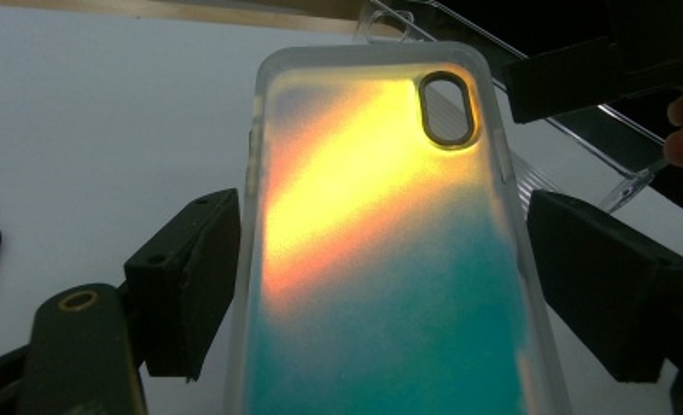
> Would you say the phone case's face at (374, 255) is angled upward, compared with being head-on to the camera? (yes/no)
yes
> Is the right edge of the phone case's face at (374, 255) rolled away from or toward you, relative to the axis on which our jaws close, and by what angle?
3 deg toward
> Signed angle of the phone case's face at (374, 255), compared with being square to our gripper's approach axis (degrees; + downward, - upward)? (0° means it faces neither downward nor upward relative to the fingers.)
-37
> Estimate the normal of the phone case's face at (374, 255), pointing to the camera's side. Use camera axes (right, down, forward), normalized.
x=-0.06, y=-0.34, z=-0.94
